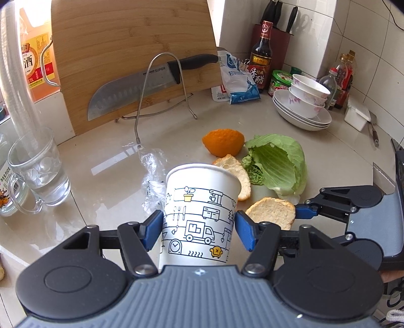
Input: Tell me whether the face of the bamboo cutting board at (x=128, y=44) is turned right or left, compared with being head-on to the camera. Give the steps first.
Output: Normal (right, down, forward): (0.69, 0.22, -0.69)
Result: right
